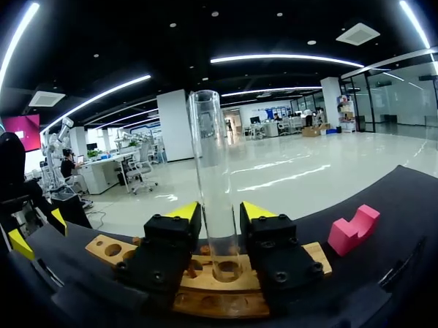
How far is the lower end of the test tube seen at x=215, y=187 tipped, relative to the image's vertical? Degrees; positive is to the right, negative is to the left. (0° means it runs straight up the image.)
8
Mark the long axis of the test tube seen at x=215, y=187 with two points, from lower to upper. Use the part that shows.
x=230, y=281 and x=203, y=90
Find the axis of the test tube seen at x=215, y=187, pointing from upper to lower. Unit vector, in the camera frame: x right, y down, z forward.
x=0.13, y=0.99, z=0.06
